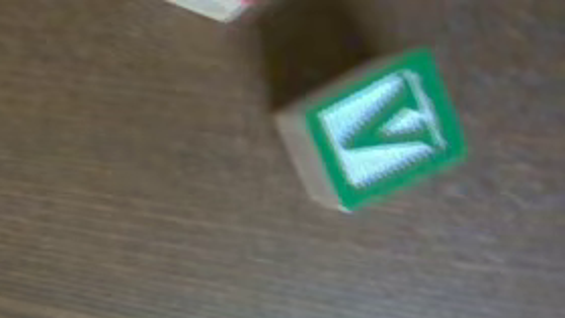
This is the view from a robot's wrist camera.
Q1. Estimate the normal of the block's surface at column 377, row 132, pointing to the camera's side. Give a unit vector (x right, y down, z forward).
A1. [0.23, 0.04, -0.97]

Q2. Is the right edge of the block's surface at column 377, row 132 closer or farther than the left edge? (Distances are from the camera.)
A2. farther

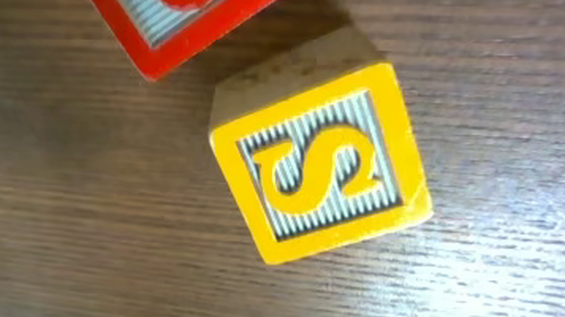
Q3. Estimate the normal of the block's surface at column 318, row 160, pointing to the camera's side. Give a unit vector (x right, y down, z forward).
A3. [0.07, 0.38, -0.92]

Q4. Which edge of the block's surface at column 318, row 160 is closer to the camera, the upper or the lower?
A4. upper

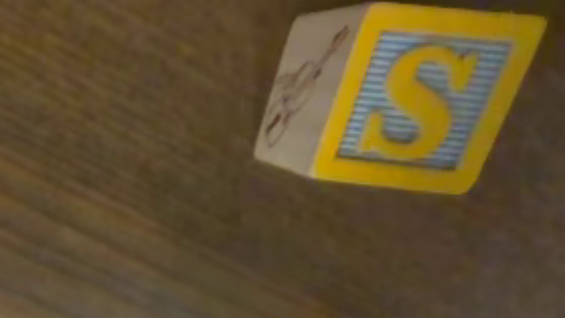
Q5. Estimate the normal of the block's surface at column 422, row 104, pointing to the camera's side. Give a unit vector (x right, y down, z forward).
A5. [0.36, 0.16, -0.92]

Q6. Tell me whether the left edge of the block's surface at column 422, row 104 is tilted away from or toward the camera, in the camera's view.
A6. toward

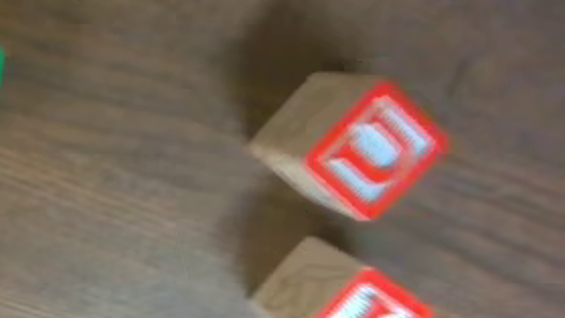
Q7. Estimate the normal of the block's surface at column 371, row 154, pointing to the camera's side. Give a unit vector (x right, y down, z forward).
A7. [0.44, 0.21, -0.87]

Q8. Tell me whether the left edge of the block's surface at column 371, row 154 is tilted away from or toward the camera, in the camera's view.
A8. toward

